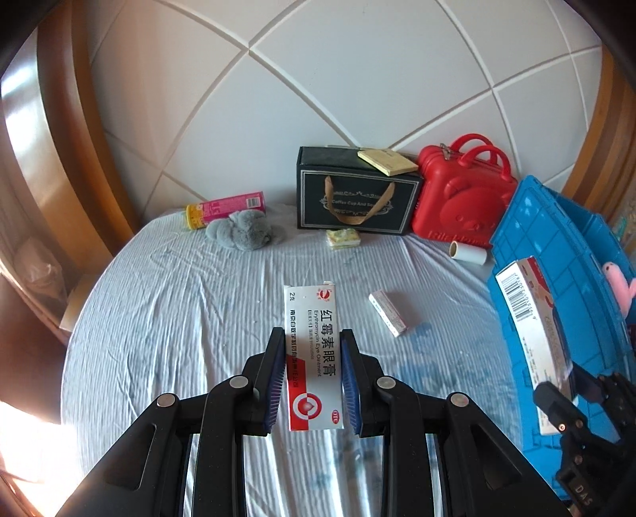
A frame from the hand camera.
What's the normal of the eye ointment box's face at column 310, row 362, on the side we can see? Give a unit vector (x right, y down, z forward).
[0.00, -0.38, -0.92]

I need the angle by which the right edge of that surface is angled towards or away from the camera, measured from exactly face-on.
2° towards the camera

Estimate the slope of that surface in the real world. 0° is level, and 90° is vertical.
19°

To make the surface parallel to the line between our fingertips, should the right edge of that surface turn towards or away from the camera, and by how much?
Turn it 2° away from the camera

